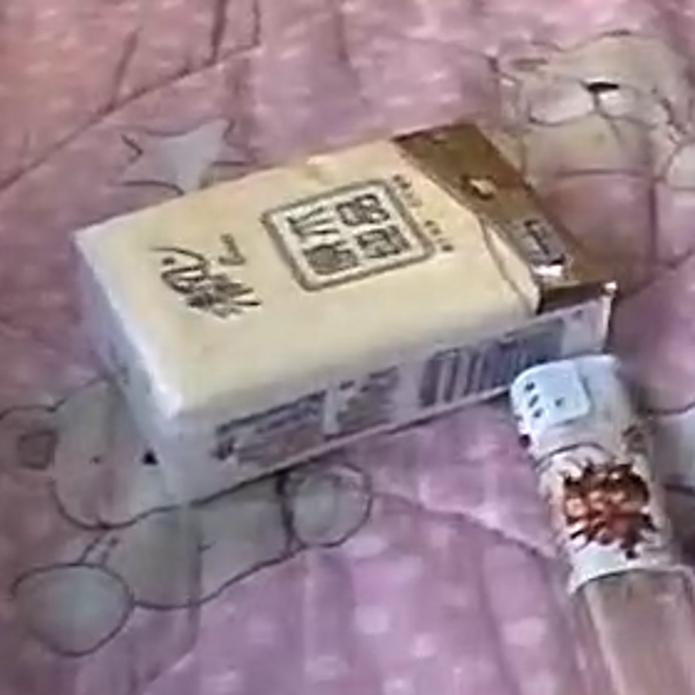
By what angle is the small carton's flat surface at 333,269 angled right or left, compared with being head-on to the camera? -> 0°.
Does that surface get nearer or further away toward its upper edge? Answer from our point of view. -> Further away.
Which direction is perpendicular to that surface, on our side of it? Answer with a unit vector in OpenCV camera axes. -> [0.00, -0.70, -0.71]
